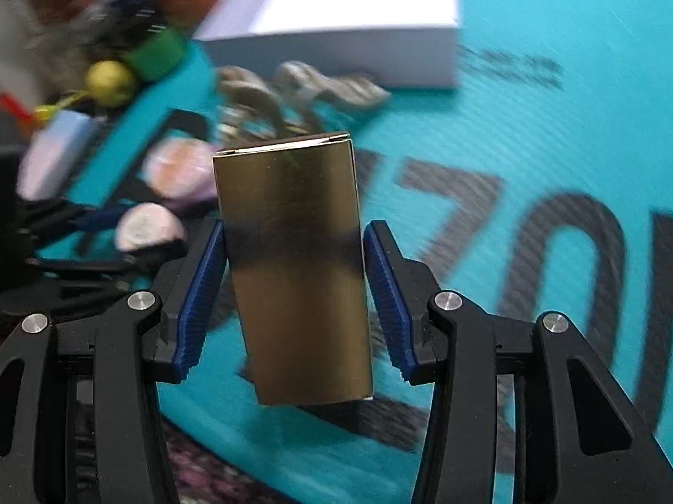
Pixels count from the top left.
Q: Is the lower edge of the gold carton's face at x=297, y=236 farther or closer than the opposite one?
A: Farther
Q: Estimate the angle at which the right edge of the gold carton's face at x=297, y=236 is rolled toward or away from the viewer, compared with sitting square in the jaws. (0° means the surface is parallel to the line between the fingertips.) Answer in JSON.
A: {"direction": "toward", "degrees": 4}
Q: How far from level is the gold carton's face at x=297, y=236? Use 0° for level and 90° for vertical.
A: 35 degrees
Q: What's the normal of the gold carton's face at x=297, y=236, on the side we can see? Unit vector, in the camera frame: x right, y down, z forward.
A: x=0.04, y=0.20, z=-0.98
